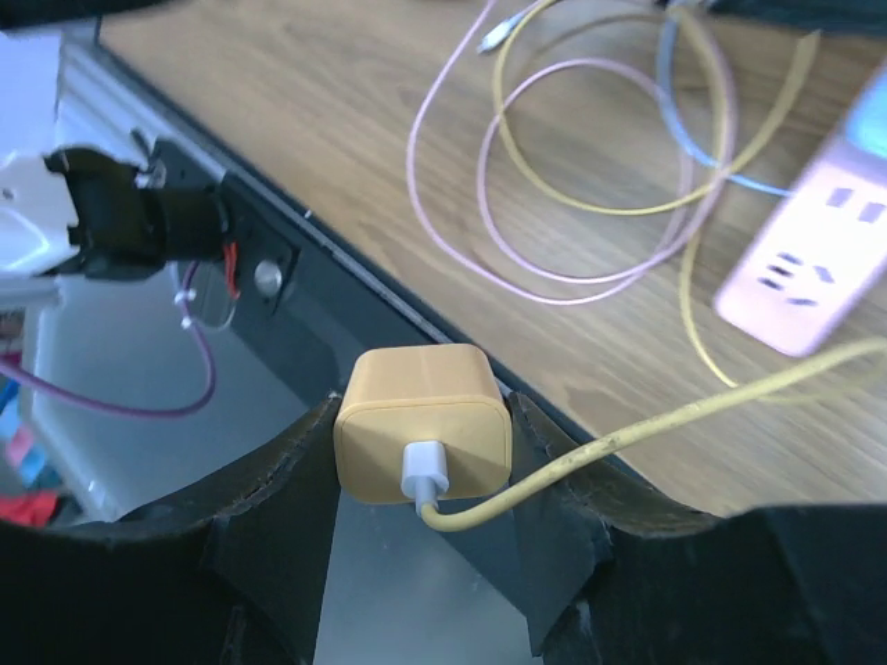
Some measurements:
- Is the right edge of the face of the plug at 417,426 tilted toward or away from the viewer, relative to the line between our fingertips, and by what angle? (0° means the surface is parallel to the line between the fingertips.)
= 5 degrees away from the viewer
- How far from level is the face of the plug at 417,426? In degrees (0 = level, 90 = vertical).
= 38 degrees
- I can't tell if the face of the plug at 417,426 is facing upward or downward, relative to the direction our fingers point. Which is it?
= upward
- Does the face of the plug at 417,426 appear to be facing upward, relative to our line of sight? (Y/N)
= N
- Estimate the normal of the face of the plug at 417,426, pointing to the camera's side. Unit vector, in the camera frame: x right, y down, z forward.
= x=0.08, y=0.29, z=-0.95
